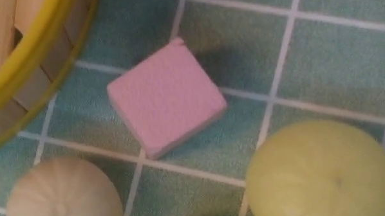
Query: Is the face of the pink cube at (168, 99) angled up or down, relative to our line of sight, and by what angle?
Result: 11° up
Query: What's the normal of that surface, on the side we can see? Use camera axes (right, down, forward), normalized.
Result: x=0.07, y=-0.17, z=-0.98
